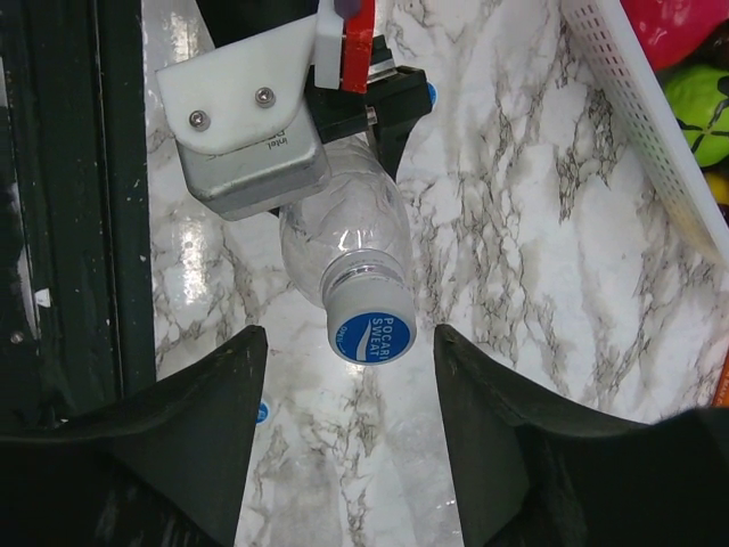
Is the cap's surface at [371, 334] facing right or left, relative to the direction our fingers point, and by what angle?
10 degrees right.
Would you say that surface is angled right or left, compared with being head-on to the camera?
Right.
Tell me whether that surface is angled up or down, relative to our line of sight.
Down.
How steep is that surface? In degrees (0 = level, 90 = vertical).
21 degrees.
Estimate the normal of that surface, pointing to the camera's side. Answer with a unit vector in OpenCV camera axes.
x=0.17, y=0.57, z=-0.80
